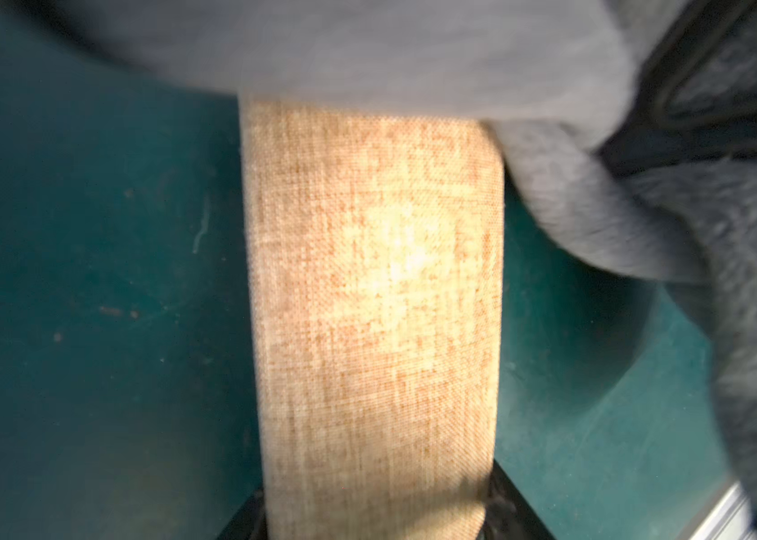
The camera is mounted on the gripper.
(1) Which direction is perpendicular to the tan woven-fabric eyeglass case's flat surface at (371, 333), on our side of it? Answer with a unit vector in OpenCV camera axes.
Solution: x=0.20, y=0.18, z=-0.96
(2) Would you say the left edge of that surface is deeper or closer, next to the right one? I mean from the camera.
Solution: closer
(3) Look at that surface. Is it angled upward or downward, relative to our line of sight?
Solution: downward
